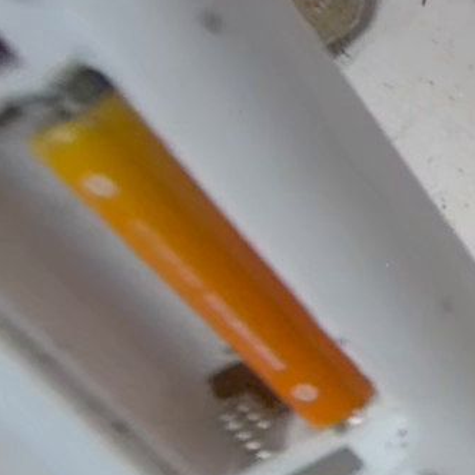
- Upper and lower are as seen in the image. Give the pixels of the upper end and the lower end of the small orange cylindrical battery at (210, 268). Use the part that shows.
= (51, 98) and (351, 418)
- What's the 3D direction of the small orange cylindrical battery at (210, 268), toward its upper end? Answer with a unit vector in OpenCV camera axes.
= [-0.58, -0.74, -0.33]
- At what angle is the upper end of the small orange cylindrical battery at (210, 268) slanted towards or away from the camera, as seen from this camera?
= 20 deg towards
